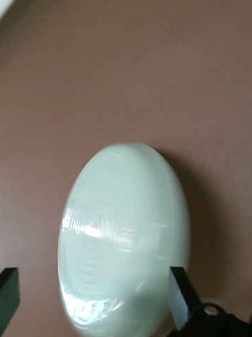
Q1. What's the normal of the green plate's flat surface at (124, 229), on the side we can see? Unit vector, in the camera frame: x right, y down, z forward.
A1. (-0.69, -0.12, -0.71)

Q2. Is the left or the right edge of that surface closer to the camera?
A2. Right.

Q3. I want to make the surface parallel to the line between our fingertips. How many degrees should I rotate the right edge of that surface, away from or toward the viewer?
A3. Turn it away from the viewer by 46°.

